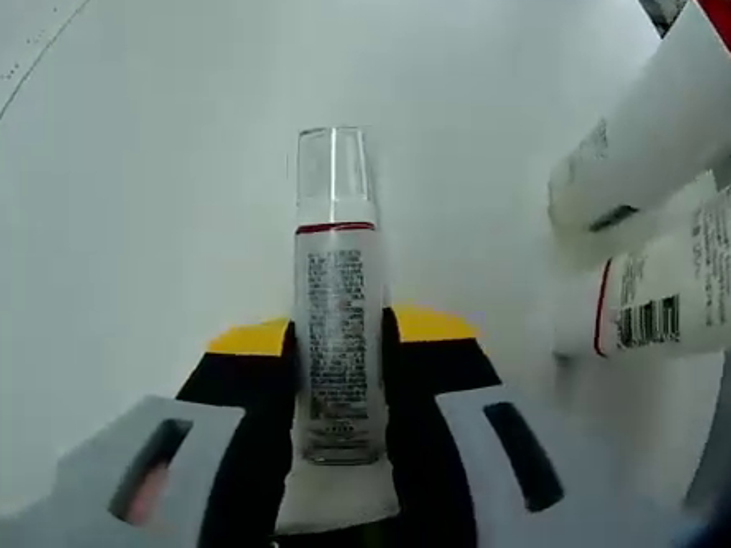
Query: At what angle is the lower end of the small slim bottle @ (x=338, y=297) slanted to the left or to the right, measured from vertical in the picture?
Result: 0 deg
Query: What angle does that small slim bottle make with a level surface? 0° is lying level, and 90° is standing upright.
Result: 1 deg
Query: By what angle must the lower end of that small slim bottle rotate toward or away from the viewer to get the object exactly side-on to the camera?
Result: Turn it 6 deg away from the viewer
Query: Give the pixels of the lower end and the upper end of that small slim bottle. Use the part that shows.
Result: (x=337, y=463) and (x=335, y=127)
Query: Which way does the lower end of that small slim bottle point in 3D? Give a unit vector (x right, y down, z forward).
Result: (0.04, 0.99, -0.15)
